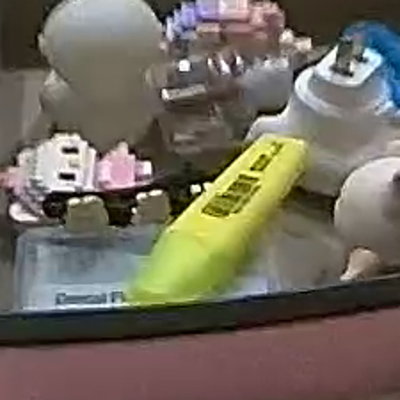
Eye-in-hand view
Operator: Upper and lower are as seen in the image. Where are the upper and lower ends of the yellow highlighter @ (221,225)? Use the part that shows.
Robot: (296,135) and (142,312)
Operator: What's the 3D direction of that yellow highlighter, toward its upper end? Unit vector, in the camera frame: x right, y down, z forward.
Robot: x=0.47, y=-0.53, z=0.70
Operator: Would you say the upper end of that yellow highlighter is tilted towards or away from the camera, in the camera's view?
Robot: Away from the camera
